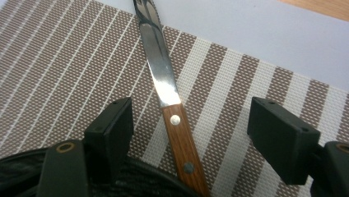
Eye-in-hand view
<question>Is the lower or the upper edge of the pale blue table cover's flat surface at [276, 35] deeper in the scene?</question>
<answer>The upper edge</answer>
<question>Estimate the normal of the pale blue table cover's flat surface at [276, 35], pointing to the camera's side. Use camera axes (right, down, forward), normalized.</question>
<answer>[-0.06, -0.22, -0.97]</answer>
